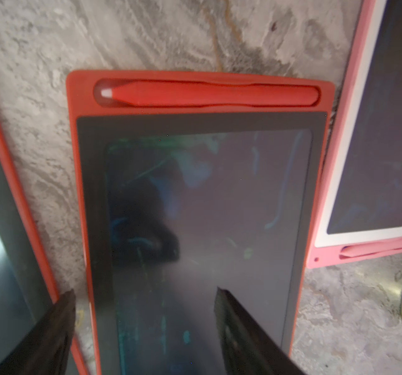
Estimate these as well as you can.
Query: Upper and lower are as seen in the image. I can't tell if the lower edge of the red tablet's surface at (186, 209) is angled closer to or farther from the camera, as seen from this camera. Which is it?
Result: farther from the camera
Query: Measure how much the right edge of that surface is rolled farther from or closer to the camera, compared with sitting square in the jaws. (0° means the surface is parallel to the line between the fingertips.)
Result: farther from the camera by 19°
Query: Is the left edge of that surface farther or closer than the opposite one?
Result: closer
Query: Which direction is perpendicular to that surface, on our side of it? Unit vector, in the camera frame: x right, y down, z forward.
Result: (0.55, 0.24, -0.80)
